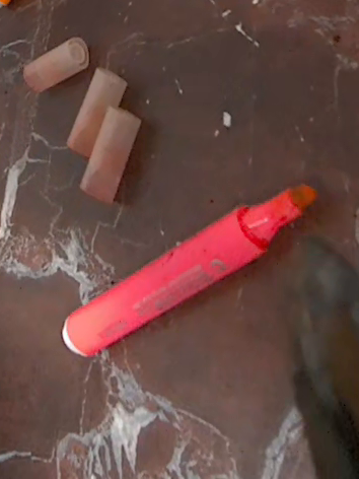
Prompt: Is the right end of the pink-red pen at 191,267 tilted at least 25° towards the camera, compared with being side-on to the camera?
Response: Yes.

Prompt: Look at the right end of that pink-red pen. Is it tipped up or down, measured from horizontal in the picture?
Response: Up.

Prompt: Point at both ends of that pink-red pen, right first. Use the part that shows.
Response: 314,190 and 66,345

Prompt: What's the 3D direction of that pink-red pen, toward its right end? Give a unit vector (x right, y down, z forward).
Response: (0.71, -0.42, -0.56)

